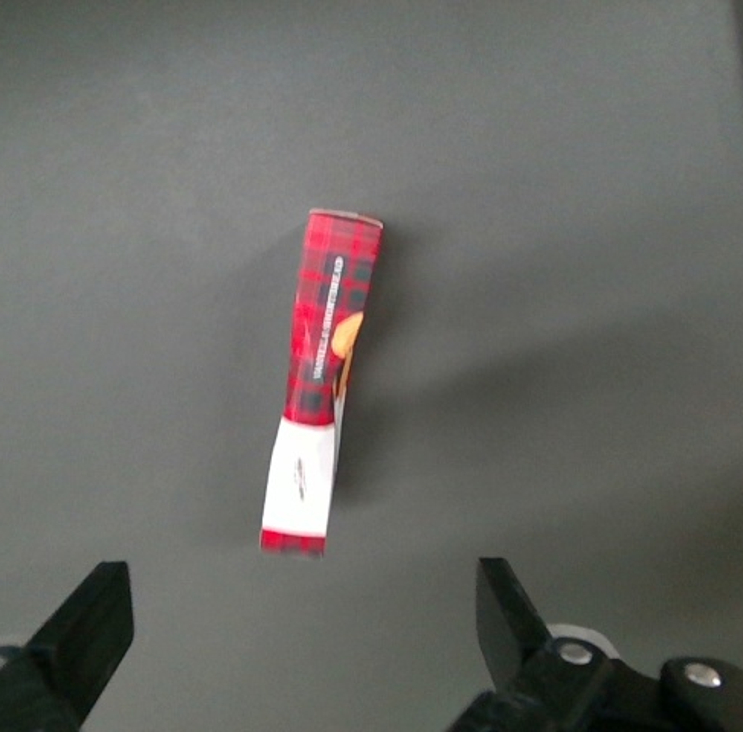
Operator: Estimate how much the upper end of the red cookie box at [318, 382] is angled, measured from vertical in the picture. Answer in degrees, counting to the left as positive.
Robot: -9
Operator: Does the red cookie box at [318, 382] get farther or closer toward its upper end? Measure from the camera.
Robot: Closer.
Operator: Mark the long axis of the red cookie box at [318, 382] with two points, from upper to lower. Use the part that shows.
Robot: [344, 212] and [292, 554]
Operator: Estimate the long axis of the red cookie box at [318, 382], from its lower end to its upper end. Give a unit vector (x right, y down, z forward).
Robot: [0.17, -0.95, -0.26]
